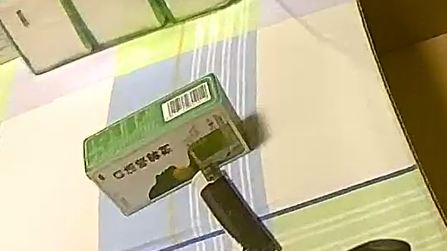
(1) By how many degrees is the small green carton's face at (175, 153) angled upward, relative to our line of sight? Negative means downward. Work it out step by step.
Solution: Normal (right, down, forward): [0.21, 0.67, -0.71]
Result: -45
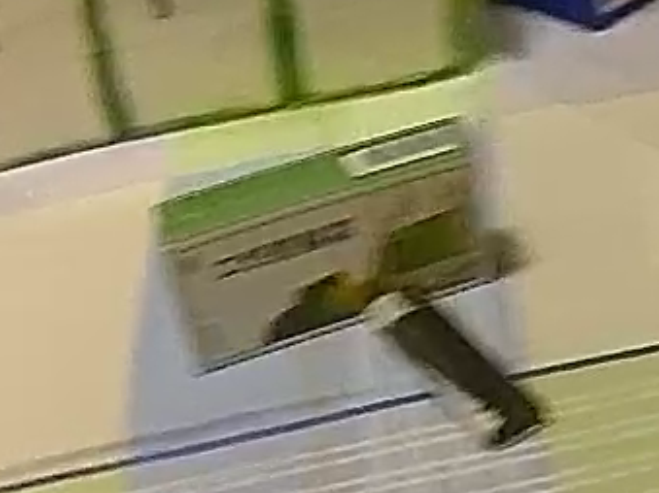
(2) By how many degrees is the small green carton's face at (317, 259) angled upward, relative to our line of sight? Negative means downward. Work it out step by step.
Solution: Normal (right, down, forward): [0.23, 0.50, -0.84]
Result: -31
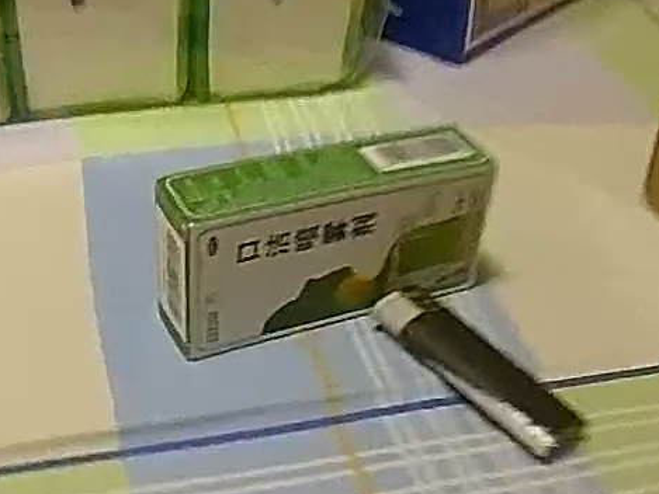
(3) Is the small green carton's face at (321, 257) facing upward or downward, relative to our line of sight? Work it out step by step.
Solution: Normal (right, down, forward): [0.47, 0.52, -0.71]
Result: downward
